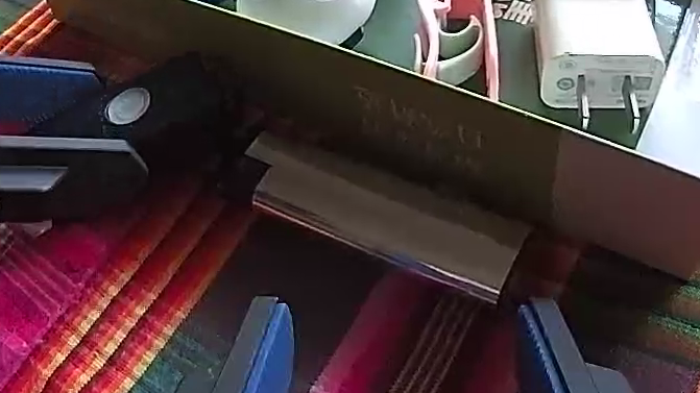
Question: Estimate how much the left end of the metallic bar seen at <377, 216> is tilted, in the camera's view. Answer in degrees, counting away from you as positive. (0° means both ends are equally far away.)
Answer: 21

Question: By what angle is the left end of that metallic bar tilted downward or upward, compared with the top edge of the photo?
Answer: Up by 21 deg

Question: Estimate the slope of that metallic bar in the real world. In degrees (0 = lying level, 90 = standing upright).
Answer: 1 deg

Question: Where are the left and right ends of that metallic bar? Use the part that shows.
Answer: <242, 161> and <514, 268>

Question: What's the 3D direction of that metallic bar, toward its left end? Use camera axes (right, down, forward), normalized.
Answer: [-0.86, -0.34, 0.39]

